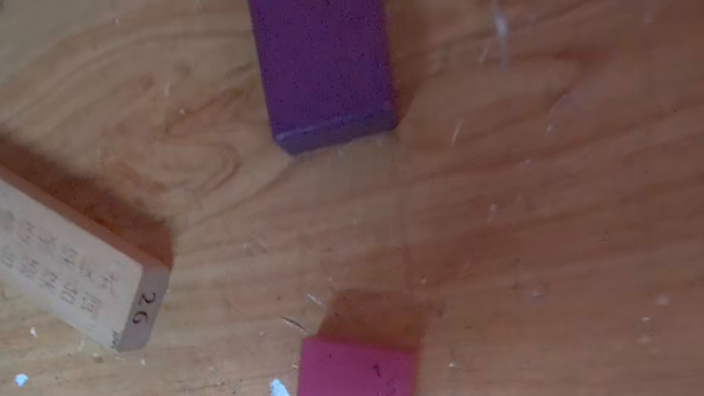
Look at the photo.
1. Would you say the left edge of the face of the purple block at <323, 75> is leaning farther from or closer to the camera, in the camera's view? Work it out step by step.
Normal (right, down, forward): x=-0.19, y=-0.15, z=-0.97
Result: farther from the camera
